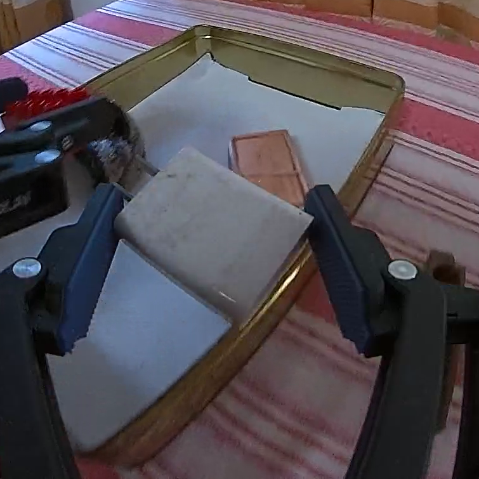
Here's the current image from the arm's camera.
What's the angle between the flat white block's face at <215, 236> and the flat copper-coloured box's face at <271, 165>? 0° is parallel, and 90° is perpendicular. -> 16°
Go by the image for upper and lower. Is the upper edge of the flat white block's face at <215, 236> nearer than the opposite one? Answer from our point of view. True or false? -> false
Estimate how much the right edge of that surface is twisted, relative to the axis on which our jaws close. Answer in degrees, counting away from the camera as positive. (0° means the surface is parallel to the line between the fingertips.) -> -5
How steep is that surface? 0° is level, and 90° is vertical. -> 15°
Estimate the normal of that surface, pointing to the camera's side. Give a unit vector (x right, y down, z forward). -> [-0.02, -0.34, -0.94]
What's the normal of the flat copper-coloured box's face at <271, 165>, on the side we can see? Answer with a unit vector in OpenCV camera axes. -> [-0.03, -0.59, -0.81]
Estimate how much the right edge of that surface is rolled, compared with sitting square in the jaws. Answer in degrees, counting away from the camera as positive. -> -5
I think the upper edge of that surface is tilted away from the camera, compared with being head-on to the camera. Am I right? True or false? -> true
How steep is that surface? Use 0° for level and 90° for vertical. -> 2°
